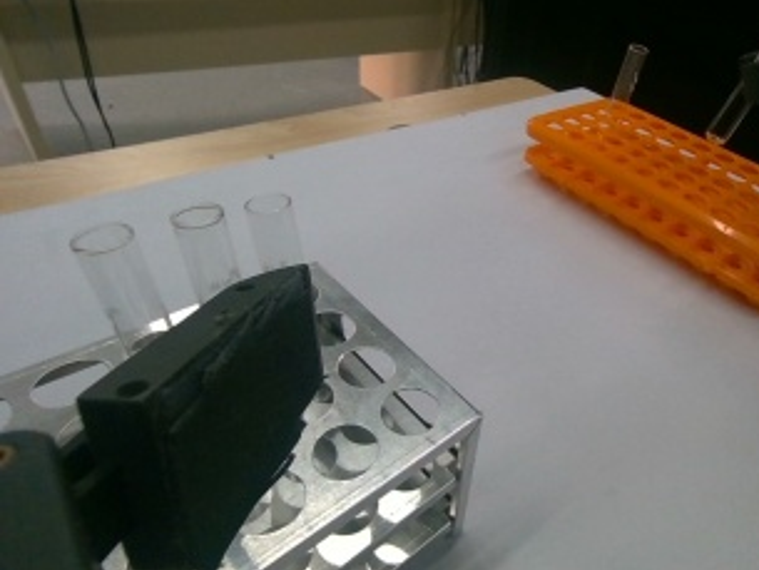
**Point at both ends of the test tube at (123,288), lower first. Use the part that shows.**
(153,346) and (93,227)

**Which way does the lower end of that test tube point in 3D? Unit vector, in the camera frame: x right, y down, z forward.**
(0.10, 0.78, 0.62)

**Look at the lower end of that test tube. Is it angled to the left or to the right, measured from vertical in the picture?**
to the right

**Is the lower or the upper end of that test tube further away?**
the lower end

